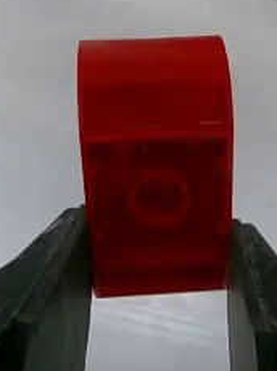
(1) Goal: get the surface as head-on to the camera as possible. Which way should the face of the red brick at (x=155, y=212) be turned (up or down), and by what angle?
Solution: turn it up by 29°
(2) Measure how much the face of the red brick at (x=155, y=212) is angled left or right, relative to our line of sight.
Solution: right by 6°
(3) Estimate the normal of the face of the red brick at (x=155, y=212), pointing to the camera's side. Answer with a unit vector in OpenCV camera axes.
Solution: [0.06, 0.45, -0.89]
